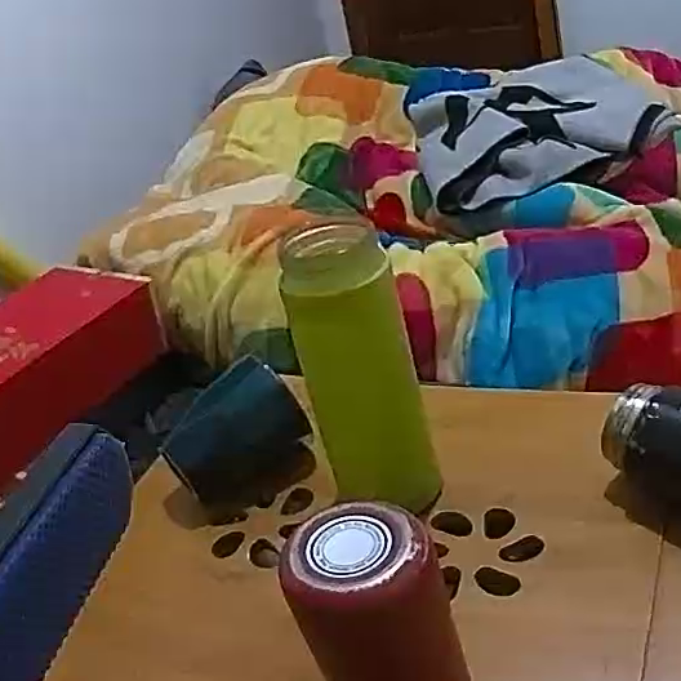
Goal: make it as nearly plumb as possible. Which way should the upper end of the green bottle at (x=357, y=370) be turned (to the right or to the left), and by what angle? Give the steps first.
Ends: upper (x=323, y=222); lower (x=395, y=518)
Axis, lower to upper (right, down, forward): [-0.20, -0.85, -0.48]
Up: [-0.22, -0.82, -0.52]
Result: Turn it 1° to the left
